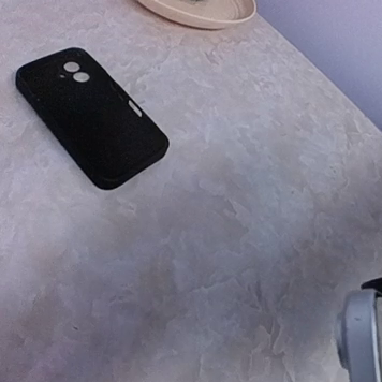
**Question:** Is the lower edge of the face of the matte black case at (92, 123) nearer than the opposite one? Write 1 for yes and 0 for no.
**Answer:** 1

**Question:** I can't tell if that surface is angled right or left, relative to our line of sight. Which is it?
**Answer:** Right.

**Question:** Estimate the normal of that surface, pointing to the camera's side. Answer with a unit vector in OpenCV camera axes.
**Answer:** x=0.31, y=-0.57, z=-0.76

